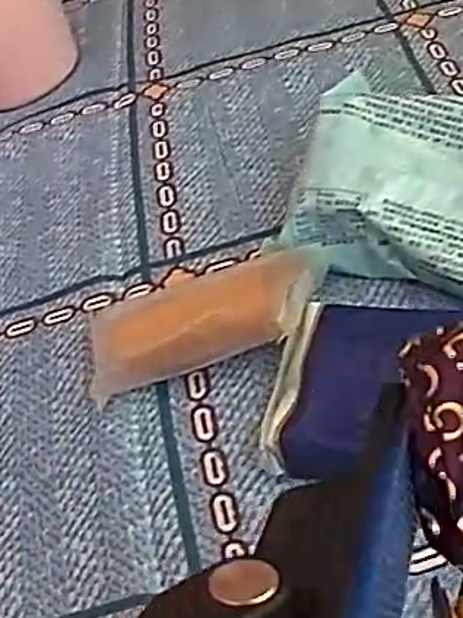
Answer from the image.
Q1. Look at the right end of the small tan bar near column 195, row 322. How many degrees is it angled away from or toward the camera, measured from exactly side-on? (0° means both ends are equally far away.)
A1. 13° toward the camera

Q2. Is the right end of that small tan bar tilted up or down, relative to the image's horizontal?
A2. up

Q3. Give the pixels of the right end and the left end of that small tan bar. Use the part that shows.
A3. column 313, row 276 and column 78, row 367

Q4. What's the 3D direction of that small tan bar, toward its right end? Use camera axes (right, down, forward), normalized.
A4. (0.92, -0.36, -0.17)

